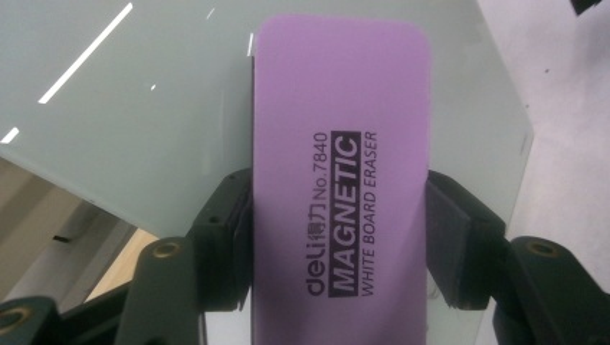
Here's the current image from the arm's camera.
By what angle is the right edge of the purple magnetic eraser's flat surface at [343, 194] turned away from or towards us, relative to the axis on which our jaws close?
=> 6 degrees away from us
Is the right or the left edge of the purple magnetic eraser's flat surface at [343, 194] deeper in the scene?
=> the right edge
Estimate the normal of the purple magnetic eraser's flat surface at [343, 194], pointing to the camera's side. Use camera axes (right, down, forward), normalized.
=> x=0.10, y=0.00, z=-0.99
